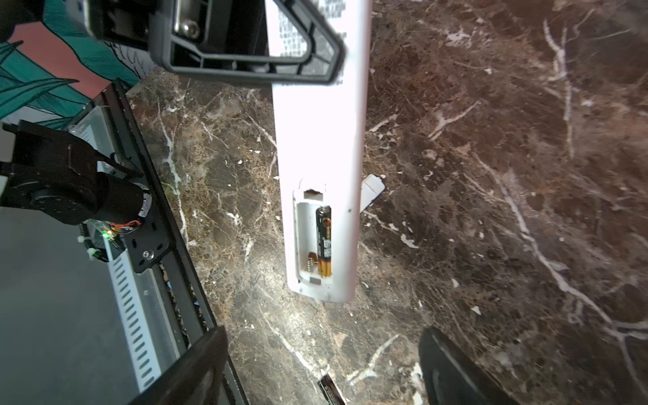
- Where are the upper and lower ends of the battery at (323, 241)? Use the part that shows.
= (323, 206) and (324, 276)
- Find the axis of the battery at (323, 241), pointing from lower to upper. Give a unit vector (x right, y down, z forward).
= [-0.02, -0.96, -0.27]
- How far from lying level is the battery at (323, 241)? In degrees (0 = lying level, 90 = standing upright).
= 33°
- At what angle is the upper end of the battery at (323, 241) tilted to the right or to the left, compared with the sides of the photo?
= 1° to the left
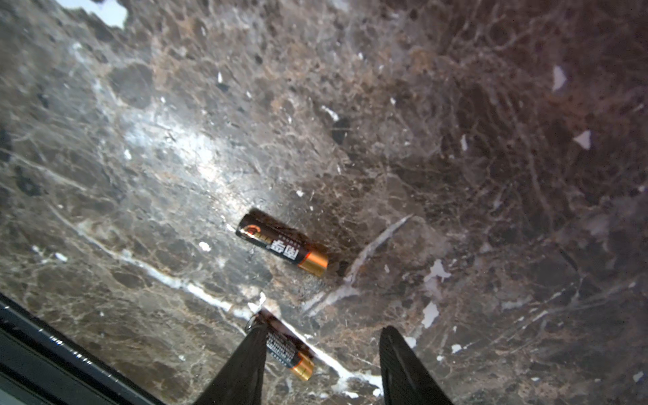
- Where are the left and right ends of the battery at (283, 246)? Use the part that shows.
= (239, 223) and (326, 269)
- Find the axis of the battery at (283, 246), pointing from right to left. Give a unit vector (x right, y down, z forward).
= [-0.87, -0.47, -0.16]
